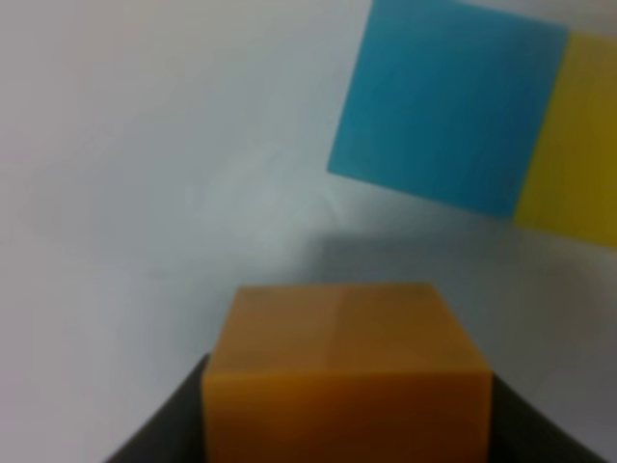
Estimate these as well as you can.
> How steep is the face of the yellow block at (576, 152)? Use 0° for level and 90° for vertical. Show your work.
Normal (right, down, forward): [-0.10, 0.08, -0.99]
Up: [-0.14, 0.06, -0.99]
Result: 3 degrees
